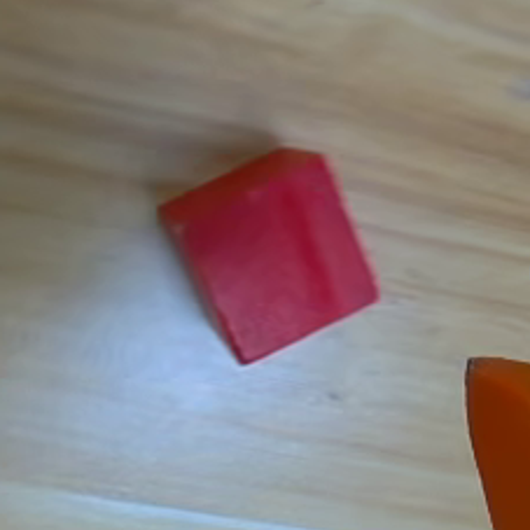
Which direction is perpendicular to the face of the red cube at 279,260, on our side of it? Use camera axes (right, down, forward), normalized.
x=0.25, y=0.15, z=-0.96
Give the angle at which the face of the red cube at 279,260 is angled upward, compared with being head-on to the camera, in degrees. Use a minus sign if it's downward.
-8
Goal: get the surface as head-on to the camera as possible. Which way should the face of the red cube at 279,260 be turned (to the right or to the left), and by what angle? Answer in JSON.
{"turn": "left", "degrees": 15}
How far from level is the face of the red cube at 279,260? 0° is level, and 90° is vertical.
1 degree
